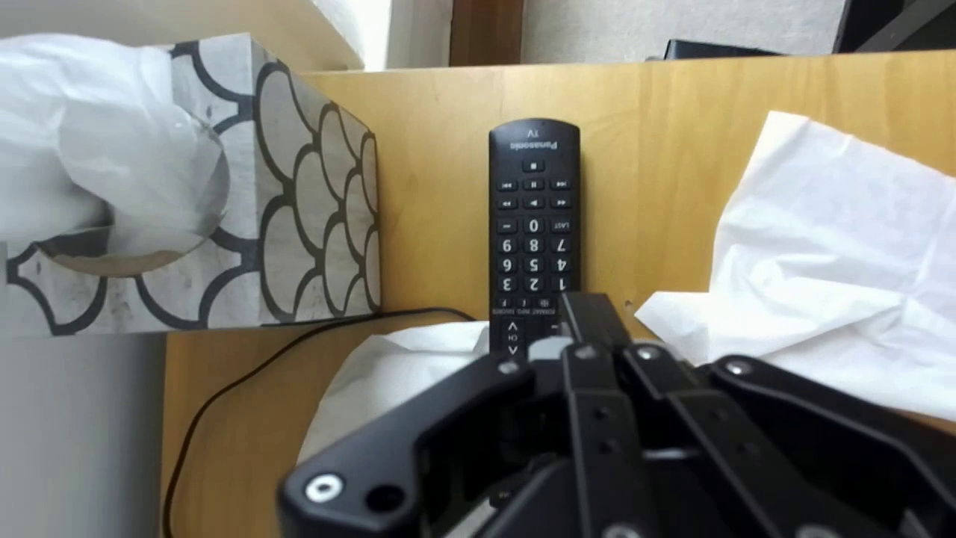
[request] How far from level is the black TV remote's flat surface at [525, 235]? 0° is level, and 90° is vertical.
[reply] 3°.
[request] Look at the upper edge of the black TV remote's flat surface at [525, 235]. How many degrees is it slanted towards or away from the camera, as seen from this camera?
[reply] 4° away.
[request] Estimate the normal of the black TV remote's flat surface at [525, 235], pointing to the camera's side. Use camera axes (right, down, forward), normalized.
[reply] [-0.21, -0.02, -0.98]
